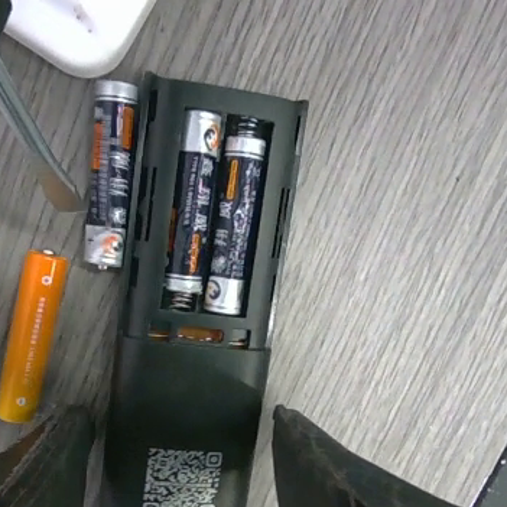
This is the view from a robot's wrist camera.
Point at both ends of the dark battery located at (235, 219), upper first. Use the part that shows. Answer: (251, 118) and (221, 314)
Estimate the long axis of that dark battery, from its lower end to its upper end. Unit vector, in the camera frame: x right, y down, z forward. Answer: x=0.15, y=-0.99, z=0.01
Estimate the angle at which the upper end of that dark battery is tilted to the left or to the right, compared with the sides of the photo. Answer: 9° to the right.
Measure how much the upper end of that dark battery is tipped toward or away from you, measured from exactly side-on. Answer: 4° away from me.
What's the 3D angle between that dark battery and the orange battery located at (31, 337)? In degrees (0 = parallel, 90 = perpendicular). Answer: 6°.
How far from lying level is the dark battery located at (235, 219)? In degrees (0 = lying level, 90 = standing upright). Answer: 2°.
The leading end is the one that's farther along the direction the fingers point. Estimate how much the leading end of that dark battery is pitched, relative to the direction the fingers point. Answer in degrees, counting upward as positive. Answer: 49
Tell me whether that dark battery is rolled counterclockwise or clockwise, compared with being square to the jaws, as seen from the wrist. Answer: Clockwise.
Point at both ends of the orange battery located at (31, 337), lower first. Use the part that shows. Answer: (15, 423) and (47, 251)
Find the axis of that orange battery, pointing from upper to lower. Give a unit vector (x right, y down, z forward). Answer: x=-0.25, y=0.97, z=0.01
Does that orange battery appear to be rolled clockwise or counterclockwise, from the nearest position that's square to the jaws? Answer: Clockwise.
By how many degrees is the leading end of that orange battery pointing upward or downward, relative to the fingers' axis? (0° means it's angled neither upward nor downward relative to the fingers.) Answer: 51° upward.
